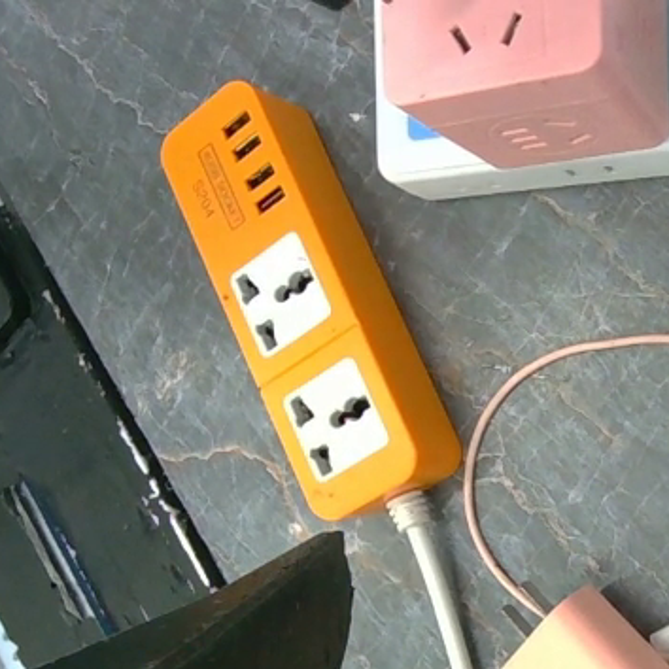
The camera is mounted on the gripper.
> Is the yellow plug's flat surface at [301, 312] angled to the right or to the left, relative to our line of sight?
To the left
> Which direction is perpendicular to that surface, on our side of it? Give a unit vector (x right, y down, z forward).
x=-0.59, y=-0.08, z=-0.80
